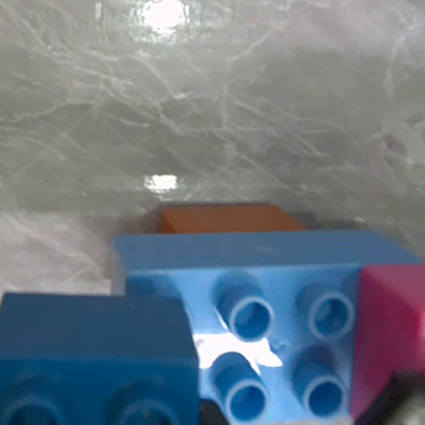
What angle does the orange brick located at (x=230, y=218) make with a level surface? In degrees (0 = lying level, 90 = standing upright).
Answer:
5 degrees
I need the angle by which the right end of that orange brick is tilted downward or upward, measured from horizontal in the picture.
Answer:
0 degrees
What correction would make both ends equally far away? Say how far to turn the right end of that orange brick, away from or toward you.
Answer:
Turn it toward me by 14 degrees
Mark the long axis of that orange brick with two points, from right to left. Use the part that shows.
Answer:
(x=304, y=219) and (x=160, y=218)
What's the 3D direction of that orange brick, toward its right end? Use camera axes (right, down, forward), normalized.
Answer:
(0.98, -0.01, 0.21)
